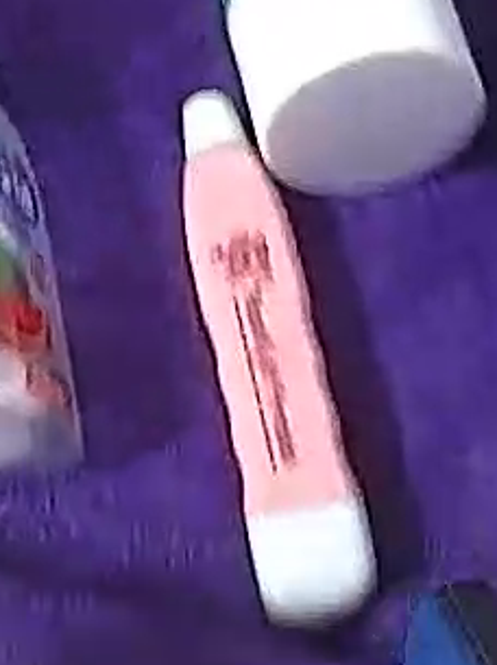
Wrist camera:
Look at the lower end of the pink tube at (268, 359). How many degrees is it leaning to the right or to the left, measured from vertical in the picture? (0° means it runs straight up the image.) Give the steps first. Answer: Ends: lower (332, 624); upper (201, 94)
Result: right by 14 degrees
